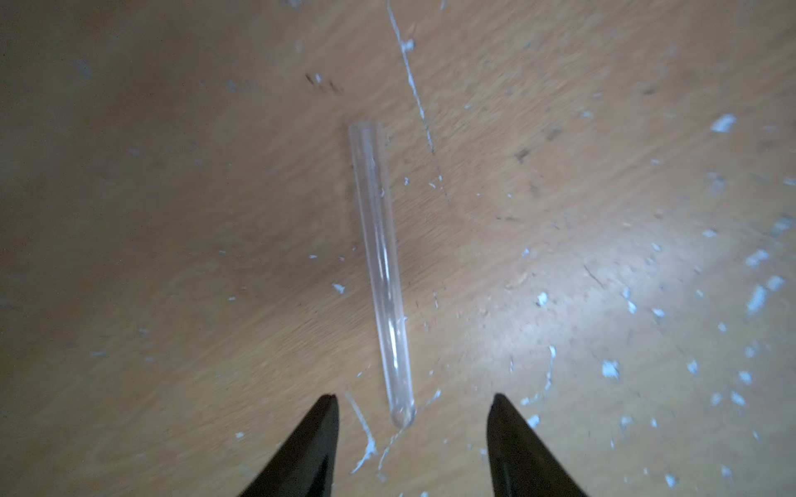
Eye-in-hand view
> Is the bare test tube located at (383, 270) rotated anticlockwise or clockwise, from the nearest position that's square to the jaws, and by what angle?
7° anticlockwise
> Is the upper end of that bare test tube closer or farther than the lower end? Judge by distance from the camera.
closer
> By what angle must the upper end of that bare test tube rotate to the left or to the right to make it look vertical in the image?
turn it 8° right
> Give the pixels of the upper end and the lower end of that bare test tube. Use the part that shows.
(361, 122) and (406, 427)
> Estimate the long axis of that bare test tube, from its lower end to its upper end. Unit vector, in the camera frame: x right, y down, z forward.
(-0.14, -0.97, -0.21)
